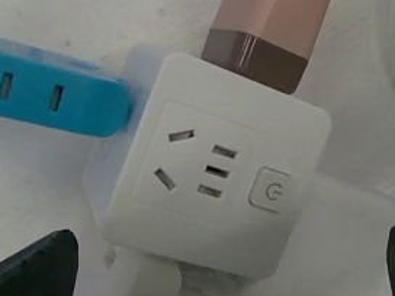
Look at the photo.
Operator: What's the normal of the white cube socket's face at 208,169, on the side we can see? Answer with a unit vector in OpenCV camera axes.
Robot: x=0.25, y=0.20, z=-0.95
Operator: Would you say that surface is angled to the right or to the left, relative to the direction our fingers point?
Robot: Right.
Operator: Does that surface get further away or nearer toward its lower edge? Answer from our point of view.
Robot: Further away.
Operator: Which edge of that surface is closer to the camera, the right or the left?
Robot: Left.
